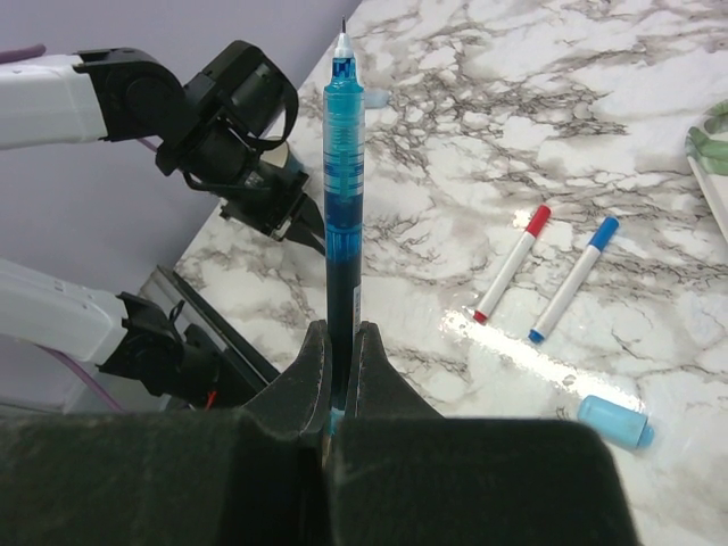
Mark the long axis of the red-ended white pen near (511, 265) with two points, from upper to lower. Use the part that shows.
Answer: (547, 206) and (476, 321)
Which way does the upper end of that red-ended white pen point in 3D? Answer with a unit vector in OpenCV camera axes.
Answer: x=0.55, y=-0.83, z=0.11
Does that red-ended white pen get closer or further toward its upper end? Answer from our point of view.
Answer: Further
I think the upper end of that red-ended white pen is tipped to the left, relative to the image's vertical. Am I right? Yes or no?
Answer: No
